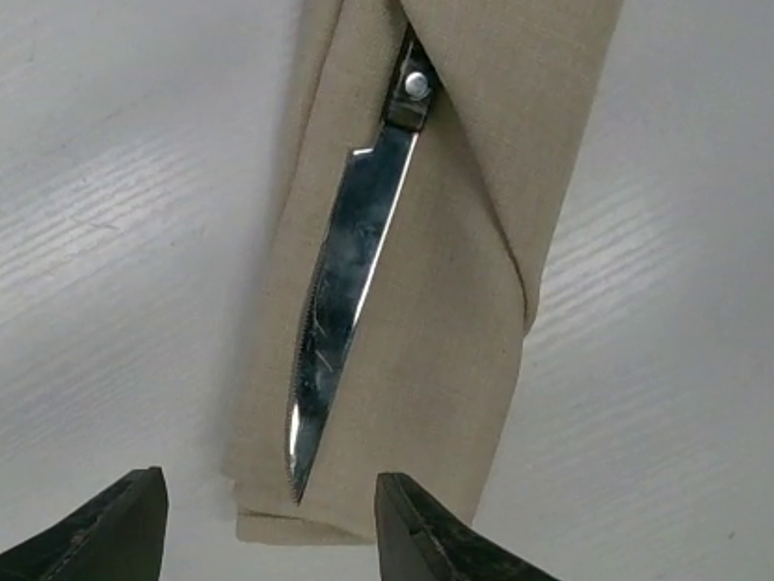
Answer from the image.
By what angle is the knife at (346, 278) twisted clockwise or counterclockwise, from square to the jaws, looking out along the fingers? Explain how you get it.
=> Ends: upper (422, 35); lower (278, 496)
Axis, lower to upper (right, down, forward): (0.31, -0.95, -0.09)
Fingers: (-0.09, -0.67, 0.74)
Result: 20° clockwise.
